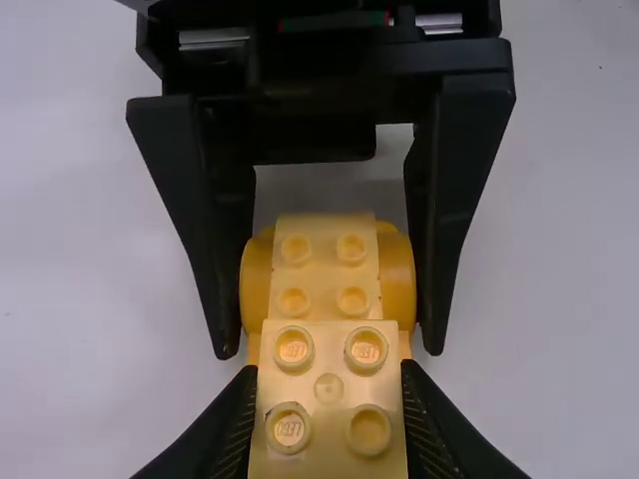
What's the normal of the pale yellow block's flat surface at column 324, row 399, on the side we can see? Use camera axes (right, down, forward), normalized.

x=-0.08, y=-0.54, z=-0.84

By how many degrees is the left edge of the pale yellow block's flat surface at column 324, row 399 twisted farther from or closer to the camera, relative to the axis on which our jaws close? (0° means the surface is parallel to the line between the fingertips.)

3° farther from the camera.

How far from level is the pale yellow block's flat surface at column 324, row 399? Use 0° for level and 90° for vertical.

3°.

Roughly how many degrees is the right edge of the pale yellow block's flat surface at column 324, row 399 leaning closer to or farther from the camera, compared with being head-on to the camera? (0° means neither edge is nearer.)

4° closer to the camera.

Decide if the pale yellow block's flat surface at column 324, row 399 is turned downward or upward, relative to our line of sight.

Upward.

